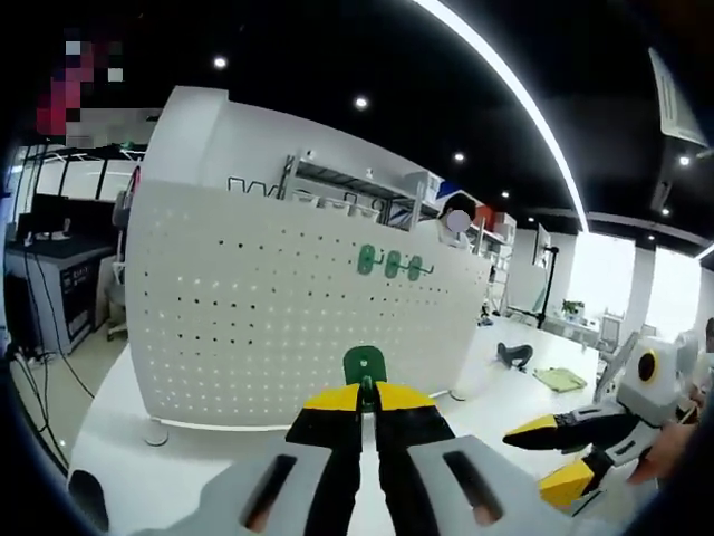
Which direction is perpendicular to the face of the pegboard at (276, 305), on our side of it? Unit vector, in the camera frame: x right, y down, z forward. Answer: x=0.47, y=0.17, z=-0.87
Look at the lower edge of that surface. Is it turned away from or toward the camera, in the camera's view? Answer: away
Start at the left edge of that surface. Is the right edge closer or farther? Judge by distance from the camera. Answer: farther
